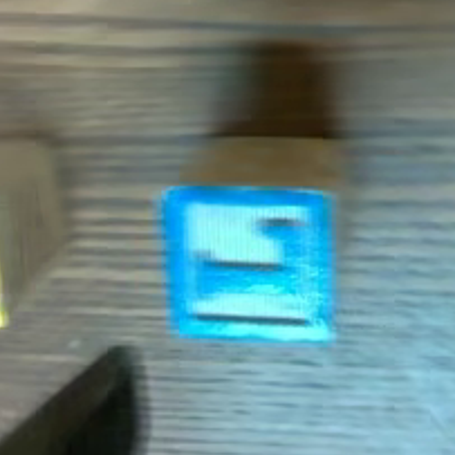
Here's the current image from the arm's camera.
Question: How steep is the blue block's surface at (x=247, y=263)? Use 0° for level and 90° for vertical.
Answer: 2 degrees

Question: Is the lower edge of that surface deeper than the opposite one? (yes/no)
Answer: yes

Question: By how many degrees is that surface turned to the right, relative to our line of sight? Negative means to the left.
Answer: -12

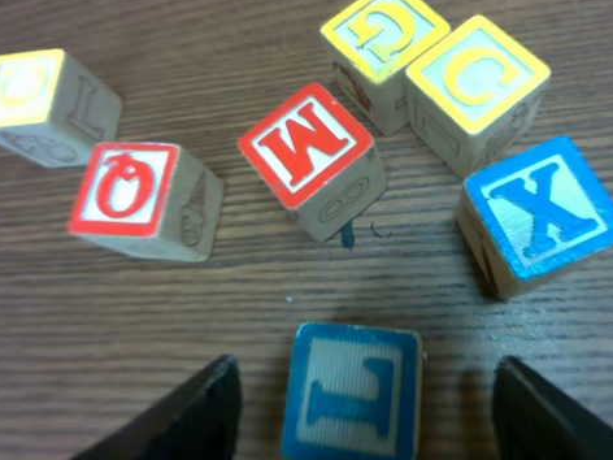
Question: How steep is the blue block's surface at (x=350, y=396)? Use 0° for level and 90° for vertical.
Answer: 1 degree

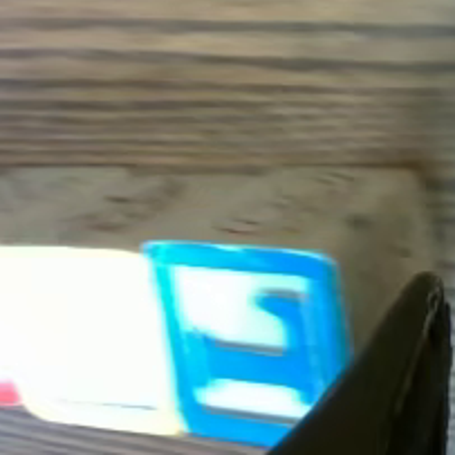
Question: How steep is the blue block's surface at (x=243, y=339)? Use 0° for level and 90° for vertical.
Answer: 3 degrees

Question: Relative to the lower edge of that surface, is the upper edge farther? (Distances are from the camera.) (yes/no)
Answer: no

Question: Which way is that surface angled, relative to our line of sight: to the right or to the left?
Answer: left

